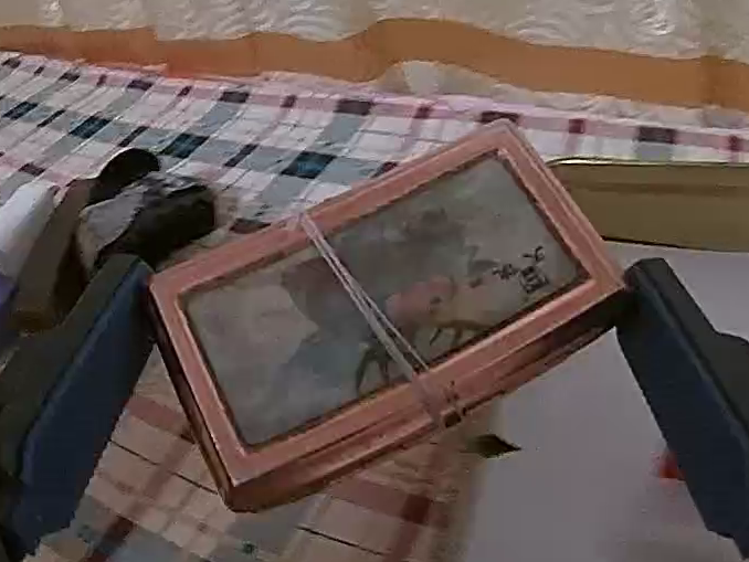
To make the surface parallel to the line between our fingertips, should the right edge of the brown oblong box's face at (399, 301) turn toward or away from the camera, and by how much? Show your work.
Normal (right, down, forward): [-0.03, -0.36, -0.93]
Line between the fingertips: [1.00, 0.00, -0.01]
Result: Turn it away from the camera by 1 degree
